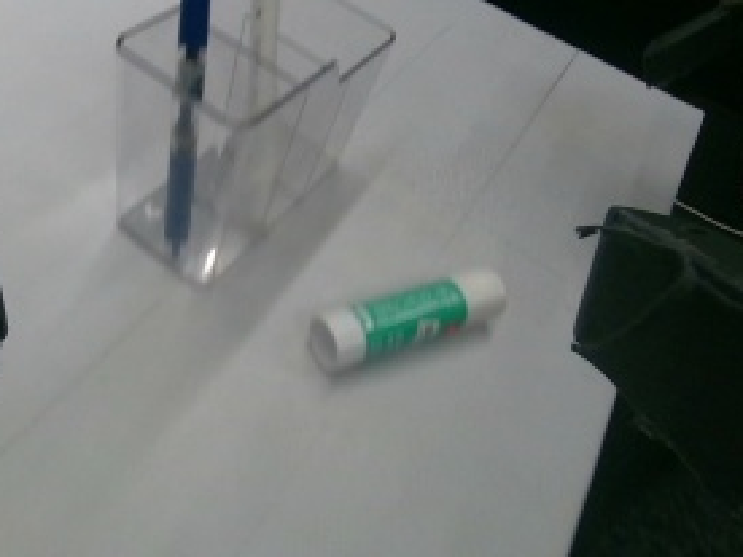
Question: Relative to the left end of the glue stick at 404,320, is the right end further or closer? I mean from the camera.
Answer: further

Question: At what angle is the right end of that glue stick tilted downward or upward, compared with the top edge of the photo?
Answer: up by 18°

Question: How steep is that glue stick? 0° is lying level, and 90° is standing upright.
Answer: 1°

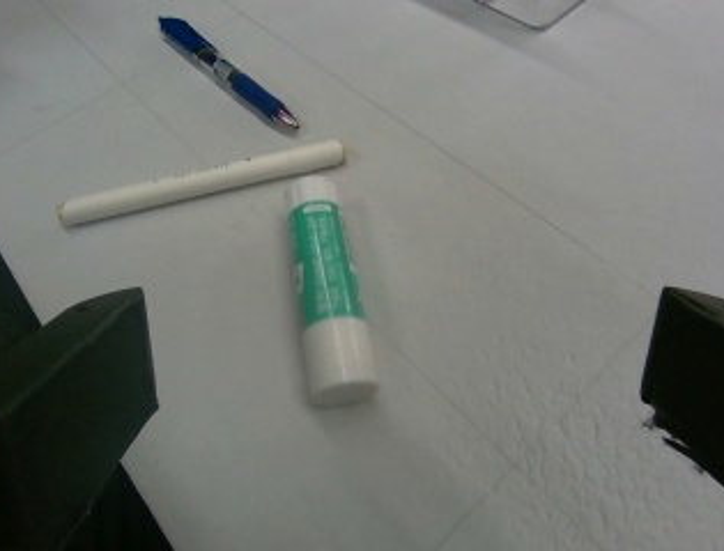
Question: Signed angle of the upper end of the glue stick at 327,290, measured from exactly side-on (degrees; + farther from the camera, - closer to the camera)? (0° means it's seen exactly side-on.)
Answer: 31

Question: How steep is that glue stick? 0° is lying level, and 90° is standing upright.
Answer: 0°

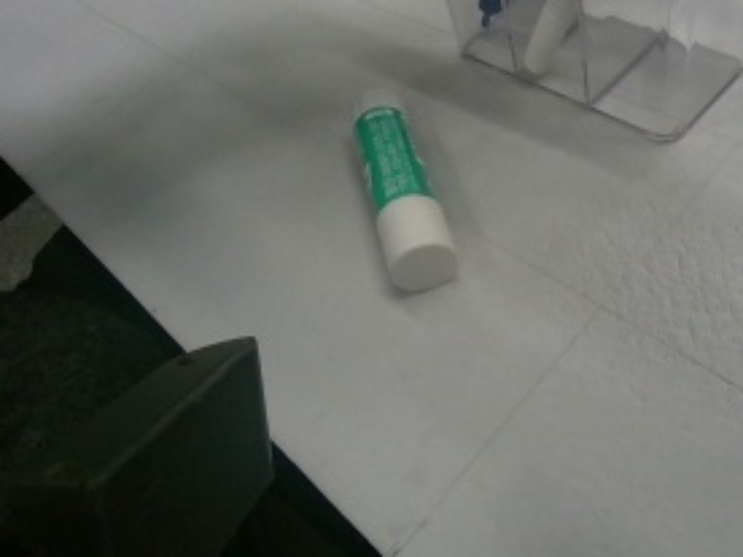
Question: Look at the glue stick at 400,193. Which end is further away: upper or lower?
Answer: upper

